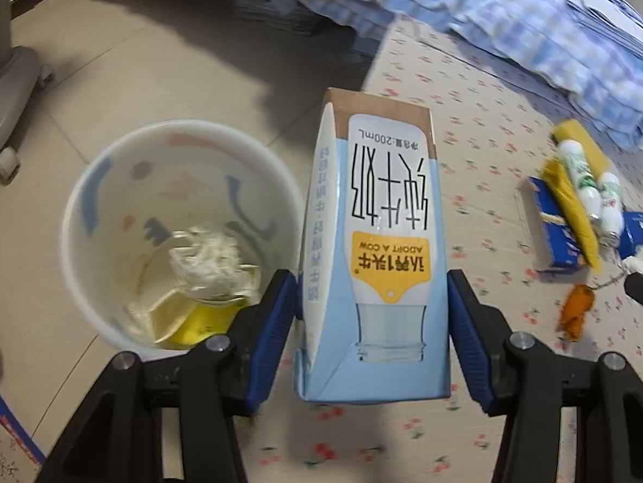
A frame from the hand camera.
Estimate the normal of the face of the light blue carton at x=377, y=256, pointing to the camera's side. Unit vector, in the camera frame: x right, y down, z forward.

[0.13, -0.29, -0.95]

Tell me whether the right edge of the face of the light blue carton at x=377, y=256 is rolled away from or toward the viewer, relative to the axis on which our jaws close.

away

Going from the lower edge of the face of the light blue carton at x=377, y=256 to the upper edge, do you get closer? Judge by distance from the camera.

no

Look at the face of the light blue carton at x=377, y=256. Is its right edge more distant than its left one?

yes

